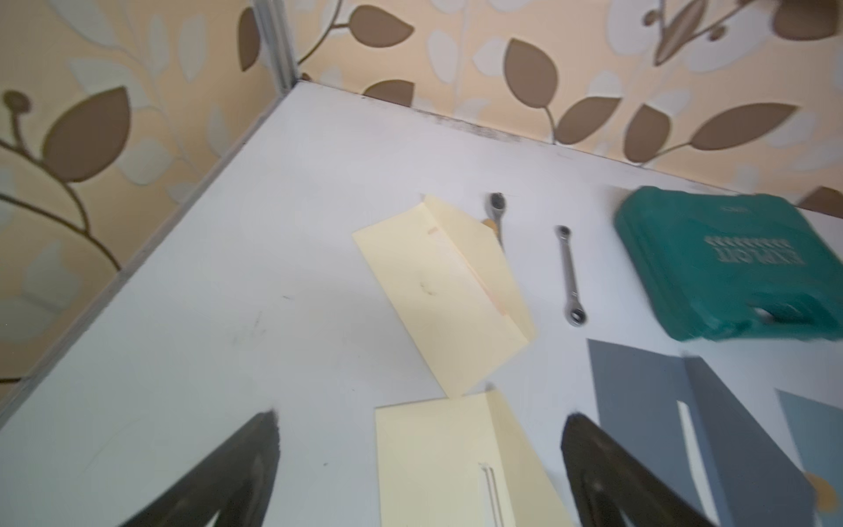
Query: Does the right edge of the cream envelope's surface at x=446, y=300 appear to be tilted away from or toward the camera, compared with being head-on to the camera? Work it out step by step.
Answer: Normal (right, down, forward): (0.08, -0.53, -0.84)
Result: Away.
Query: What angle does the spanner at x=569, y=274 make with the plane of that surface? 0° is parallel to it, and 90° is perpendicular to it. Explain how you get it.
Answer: Ends: lower x=577, y=326; upper x=562, y=225
Axis, upper to lower (right, down, forward): (-0.15, 0.83, -0.54)
Other normal: (0.08, -0.53, -0.84)
Result: 0 deg.
